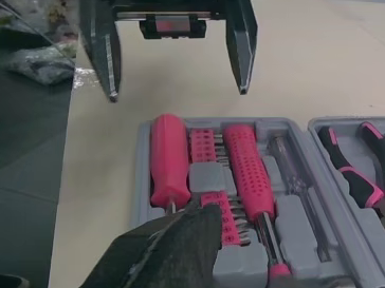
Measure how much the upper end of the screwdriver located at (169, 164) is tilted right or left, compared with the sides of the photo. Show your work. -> Ends: upper (169, 114); lower (170, 213)
Result: 1 degree left
